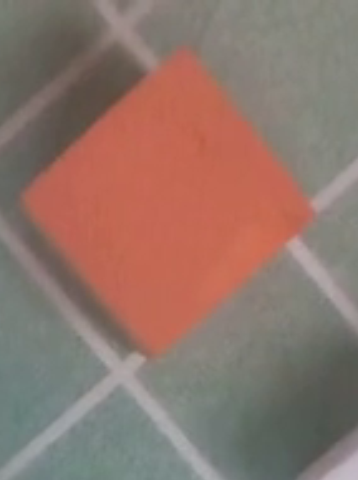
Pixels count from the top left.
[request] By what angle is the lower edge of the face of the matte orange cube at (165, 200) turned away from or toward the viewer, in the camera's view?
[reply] Toward by 5°
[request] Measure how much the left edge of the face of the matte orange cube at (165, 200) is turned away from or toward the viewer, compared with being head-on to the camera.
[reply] Toward by 4°
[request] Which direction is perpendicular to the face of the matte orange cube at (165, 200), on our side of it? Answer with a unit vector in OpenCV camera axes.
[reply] [0.07, -0.06, -1.00]
